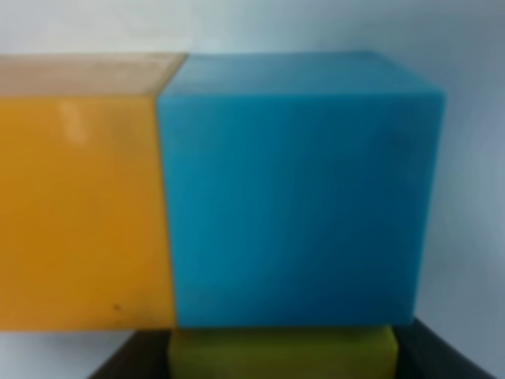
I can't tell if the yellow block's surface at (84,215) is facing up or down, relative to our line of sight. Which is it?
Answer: Down.
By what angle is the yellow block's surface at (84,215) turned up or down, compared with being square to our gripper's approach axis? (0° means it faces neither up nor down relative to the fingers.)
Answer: 0 deg.
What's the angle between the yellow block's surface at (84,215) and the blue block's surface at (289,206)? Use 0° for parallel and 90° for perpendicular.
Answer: 1 deg.
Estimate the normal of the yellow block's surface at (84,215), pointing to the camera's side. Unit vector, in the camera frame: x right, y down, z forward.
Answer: [0.02, 0.38, -0.93]
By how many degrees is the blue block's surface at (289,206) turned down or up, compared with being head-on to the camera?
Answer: Down by 24 deg.
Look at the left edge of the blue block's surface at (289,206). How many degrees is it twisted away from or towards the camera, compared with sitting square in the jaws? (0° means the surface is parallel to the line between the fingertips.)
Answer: Towards by 2 deg.
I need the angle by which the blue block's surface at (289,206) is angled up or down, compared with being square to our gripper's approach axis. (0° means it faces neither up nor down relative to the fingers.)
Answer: 0 deg.
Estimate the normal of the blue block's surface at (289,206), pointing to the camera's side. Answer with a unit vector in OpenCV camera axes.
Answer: [0.04, 0.38, -0.93]
